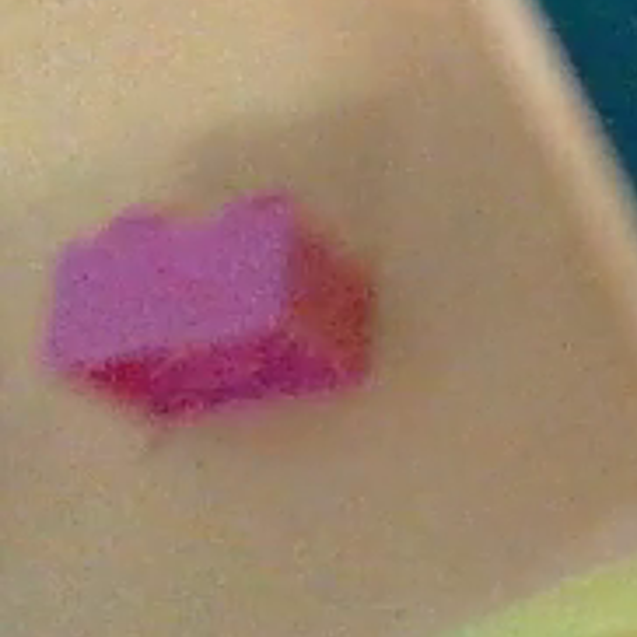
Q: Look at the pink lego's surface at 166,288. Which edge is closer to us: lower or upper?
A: lower
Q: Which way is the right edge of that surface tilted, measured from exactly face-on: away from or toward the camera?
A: toward
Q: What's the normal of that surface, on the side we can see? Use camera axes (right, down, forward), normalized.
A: [-0.36, -0.36, -0.86]
